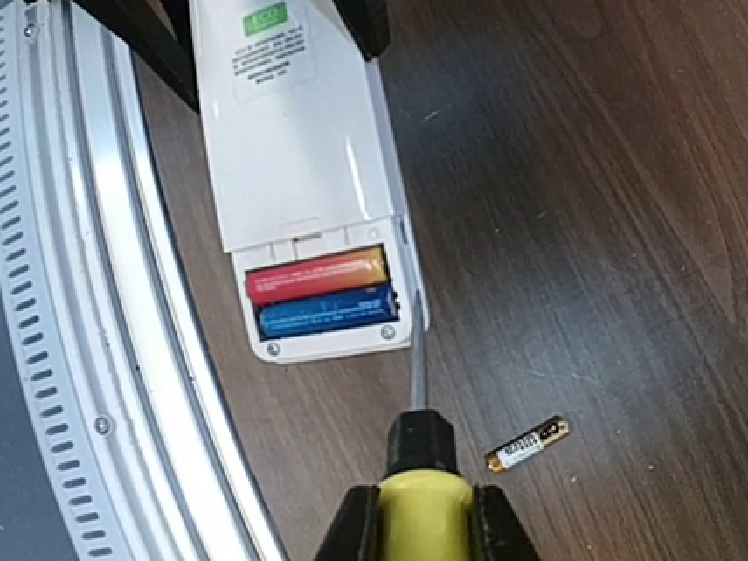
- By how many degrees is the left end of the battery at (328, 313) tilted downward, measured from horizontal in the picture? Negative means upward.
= 10
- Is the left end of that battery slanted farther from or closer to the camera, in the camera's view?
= Farther
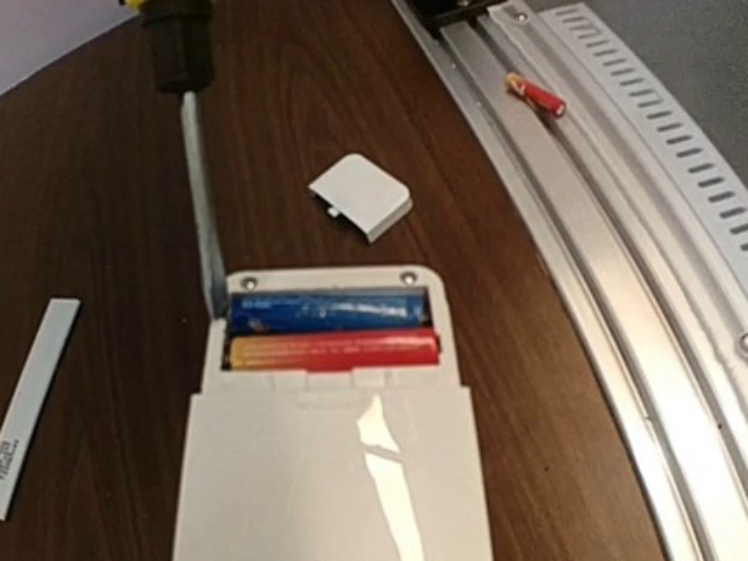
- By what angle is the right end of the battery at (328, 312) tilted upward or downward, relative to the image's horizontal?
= Up by 1°
